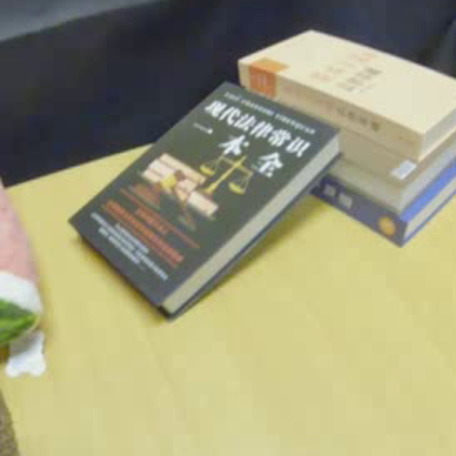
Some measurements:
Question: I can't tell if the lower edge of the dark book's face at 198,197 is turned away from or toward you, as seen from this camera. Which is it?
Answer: toward me

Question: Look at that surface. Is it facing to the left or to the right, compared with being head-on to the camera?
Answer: to the left

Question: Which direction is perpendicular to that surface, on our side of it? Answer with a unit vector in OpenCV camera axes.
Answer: x=-0.21, y=-0.53, z=-0.82

